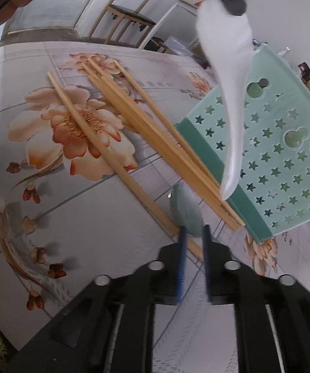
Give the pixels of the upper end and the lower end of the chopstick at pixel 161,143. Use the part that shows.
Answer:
84,62 and 239,228
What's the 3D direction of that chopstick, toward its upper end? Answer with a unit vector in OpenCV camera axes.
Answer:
(-0.69, -0.72, 0.01)
